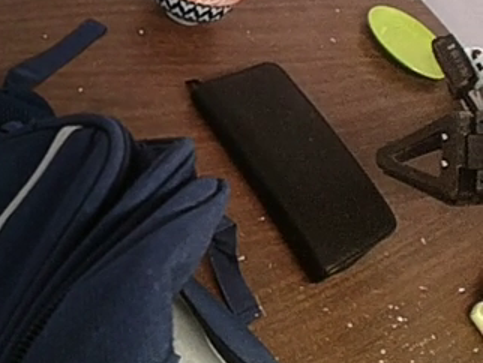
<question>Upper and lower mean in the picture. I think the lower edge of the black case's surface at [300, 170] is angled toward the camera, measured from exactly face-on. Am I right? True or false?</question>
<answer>True.</answer>
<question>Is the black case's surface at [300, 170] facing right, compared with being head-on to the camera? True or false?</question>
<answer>True.</answer>
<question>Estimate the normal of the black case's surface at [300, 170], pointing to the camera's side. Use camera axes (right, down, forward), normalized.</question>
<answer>x=0.35, y=-0.53, z=-0.77</answer>
